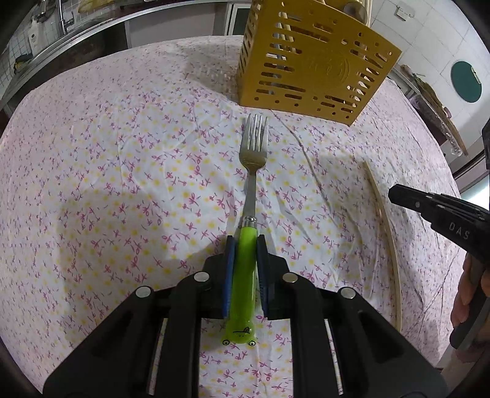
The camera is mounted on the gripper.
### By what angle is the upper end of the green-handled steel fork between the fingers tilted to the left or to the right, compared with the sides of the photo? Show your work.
Ends: upper 256,114; lower 238,346
Result: 4 degrees right

